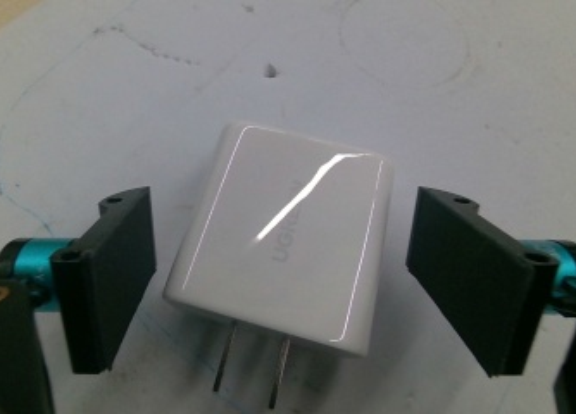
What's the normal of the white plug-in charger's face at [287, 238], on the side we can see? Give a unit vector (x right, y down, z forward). [0.10, -0.37, -0.92]
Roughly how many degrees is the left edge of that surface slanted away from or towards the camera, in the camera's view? towards by 6°
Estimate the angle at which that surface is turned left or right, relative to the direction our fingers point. 0°
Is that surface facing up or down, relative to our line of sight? up
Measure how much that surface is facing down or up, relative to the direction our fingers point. up by 39°
